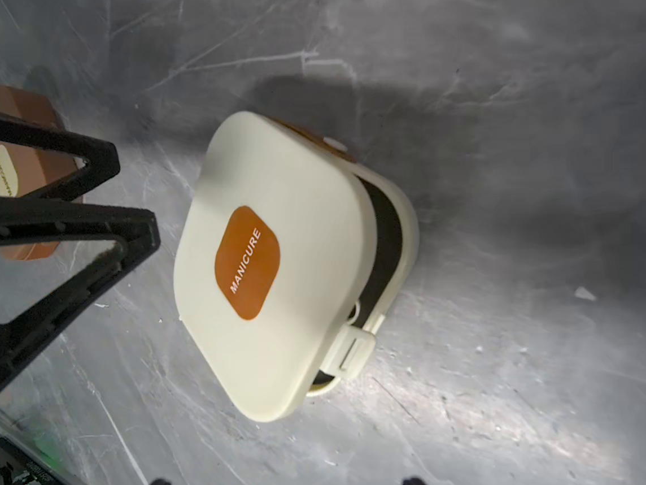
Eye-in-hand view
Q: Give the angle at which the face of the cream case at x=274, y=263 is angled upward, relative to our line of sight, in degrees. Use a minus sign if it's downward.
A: 2
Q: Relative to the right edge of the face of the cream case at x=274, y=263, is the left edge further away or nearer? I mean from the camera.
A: further away
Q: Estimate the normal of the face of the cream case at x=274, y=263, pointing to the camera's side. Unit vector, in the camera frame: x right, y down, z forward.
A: (-0.55, -0.07, -0.83)
